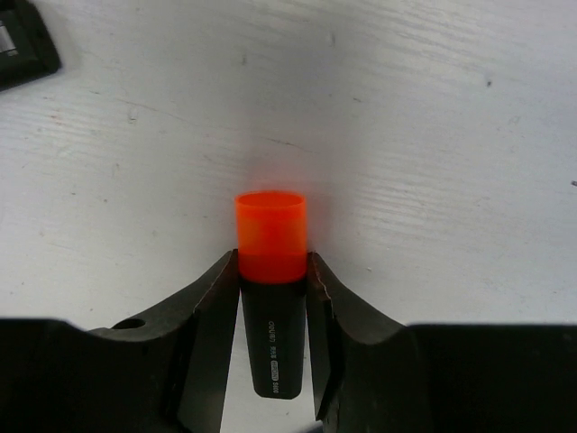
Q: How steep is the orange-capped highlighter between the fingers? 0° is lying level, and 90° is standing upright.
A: 1°
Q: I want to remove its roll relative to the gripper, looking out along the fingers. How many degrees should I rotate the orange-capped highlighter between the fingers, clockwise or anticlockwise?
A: 0°
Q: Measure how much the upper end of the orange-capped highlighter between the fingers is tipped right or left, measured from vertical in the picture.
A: 1° left
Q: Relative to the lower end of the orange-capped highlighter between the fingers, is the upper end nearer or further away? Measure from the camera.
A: nearer
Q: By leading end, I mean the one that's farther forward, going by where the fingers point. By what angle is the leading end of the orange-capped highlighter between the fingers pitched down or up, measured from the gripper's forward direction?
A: 65° up
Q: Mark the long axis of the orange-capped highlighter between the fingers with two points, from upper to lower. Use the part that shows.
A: (x=272, y=192) and (x=276, y=399)
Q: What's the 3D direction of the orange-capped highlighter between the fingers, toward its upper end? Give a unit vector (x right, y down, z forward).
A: (0.01, -0.91, -0.42)
